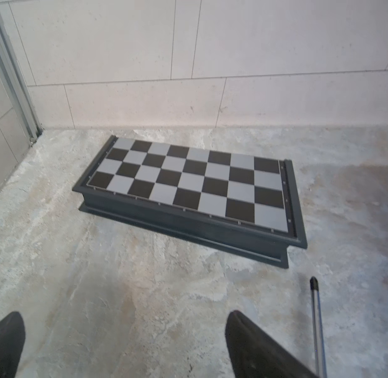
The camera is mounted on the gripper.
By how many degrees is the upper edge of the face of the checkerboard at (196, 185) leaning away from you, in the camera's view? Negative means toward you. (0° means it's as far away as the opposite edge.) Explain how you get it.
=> Normal (right, down, forward): [0.11, -0.71, -0.70]
Result: 47
